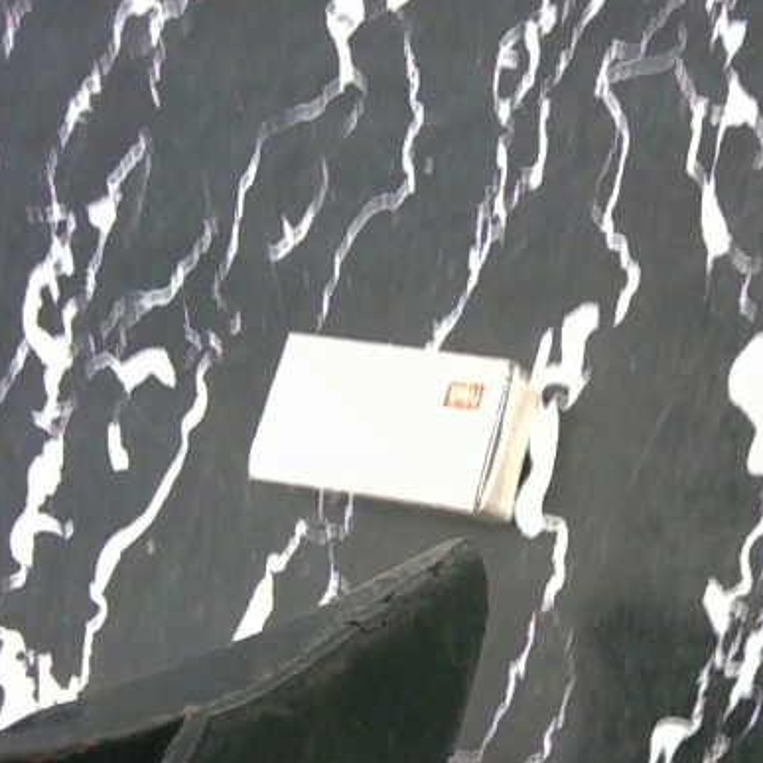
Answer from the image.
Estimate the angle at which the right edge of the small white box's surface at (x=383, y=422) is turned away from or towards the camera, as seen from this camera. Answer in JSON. {"direction": "towards", "degrees": 31}
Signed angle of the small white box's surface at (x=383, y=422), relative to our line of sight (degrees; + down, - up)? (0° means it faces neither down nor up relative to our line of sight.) -16
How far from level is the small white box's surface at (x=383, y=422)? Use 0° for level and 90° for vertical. 3 deg
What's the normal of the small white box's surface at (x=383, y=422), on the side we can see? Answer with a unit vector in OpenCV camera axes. x=-0.50, y=-0.28, z=-0.82
